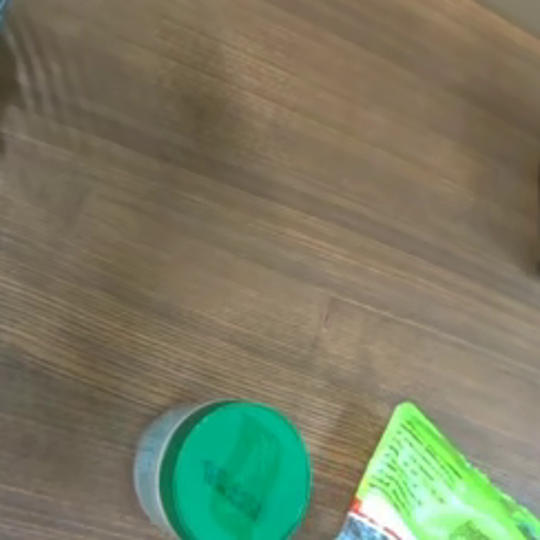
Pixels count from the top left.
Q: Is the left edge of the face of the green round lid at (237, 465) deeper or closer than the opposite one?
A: closer
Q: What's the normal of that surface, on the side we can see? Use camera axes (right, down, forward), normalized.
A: (0.34, -0.17, -0.93)
